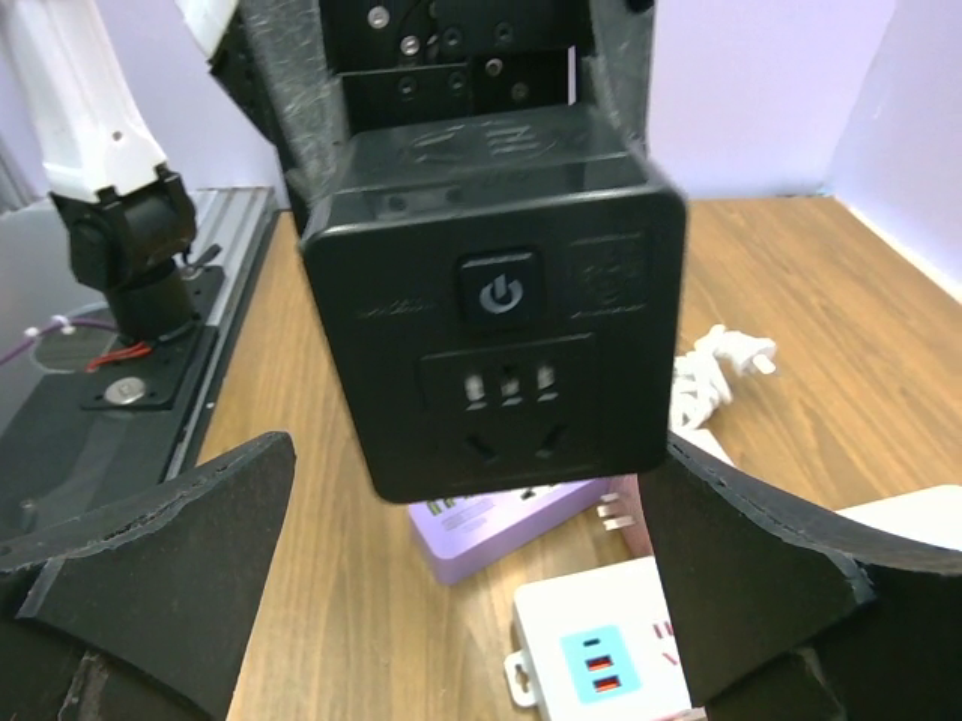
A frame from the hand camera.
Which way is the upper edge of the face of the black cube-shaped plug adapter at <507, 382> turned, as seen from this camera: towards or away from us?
towards us
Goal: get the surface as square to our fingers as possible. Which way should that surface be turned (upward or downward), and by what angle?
turn it 15 deg downward
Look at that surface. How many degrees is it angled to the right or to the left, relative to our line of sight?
6 deg to the right
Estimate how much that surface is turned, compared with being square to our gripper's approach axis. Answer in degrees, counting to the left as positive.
-3
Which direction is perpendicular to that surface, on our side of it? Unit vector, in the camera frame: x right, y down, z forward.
x=0.05, y=0.57, z=-0.82
